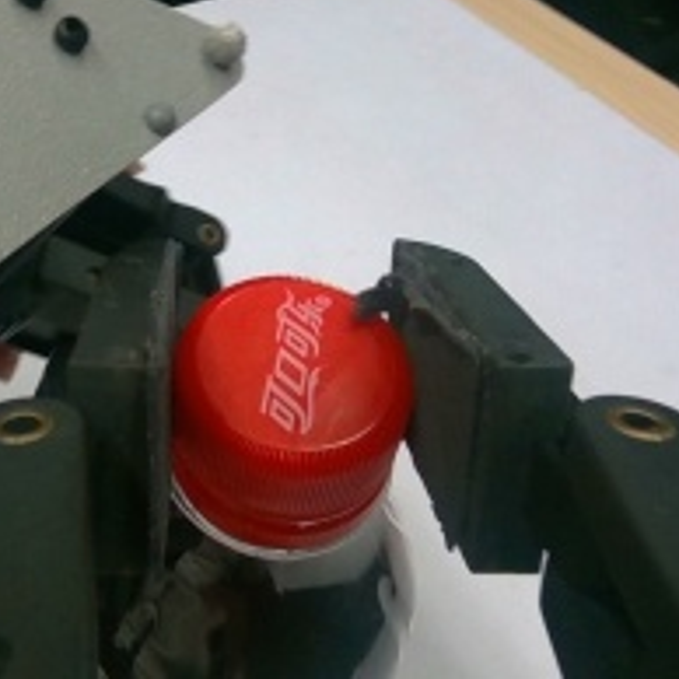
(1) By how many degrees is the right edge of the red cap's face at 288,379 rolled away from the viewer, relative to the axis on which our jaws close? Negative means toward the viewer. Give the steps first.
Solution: Normal (right, down, forward): [0.30, -0.63, -0.72]
Line between the fingertips: [0.99, 0.00, 0.17]
Result: 10
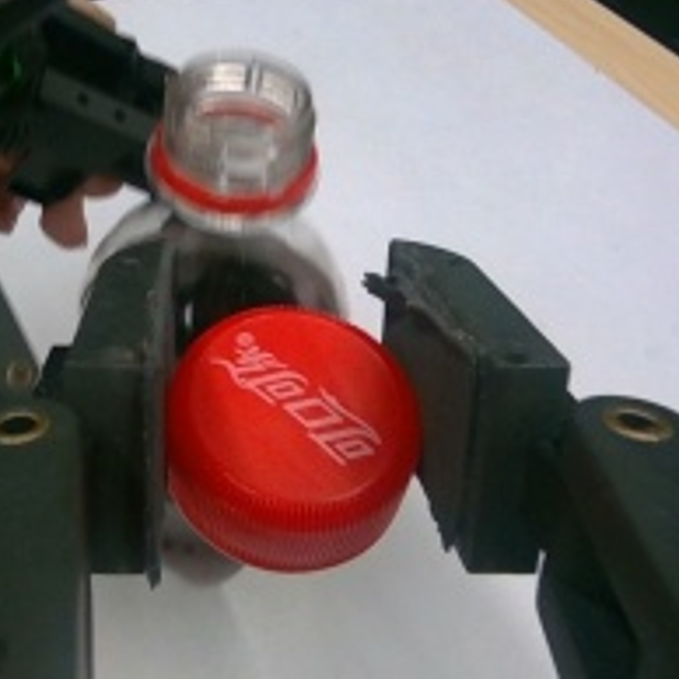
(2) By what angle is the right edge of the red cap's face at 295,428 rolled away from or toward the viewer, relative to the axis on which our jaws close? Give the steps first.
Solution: Normal (right, down, forward): [0.23, -0.56, -0.80]
Line between the fingertips: [0.99, 0.00, 0.17]
Result: away by 5 degrees
